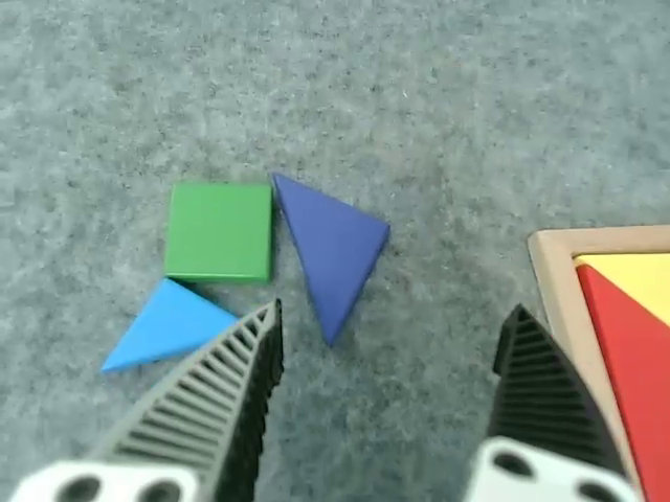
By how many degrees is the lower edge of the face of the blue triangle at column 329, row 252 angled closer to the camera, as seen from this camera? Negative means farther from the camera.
20
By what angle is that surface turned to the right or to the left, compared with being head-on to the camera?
to the right by 2 deg
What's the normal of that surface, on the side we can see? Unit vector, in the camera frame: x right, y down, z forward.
[0.04, -0.35, -0.93]
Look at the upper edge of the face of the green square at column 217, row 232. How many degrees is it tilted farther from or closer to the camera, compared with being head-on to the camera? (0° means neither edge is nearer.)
farther from the camera by 24 deg
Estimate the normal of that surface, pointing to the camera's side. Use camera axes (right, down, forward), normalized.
[0.08, -0.36, -0.93]
